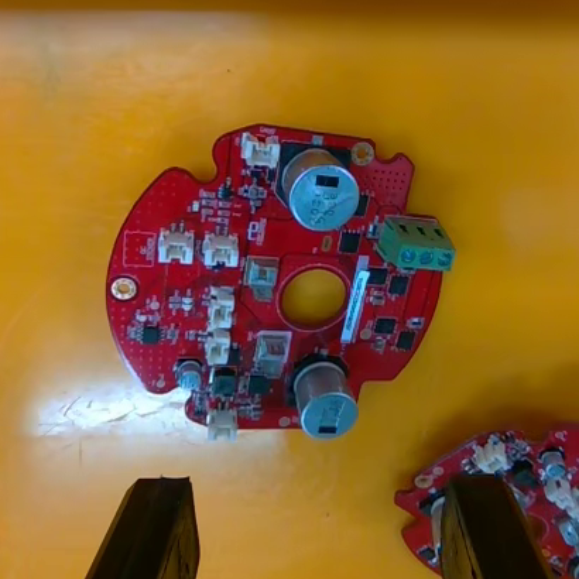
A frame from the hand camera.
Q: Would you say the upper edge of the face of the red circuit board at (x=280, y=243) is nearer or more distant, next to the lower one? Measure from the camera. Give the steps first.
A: Normal (right, down, forward): [0.13, 0.50, -0.85]
Result: nearer
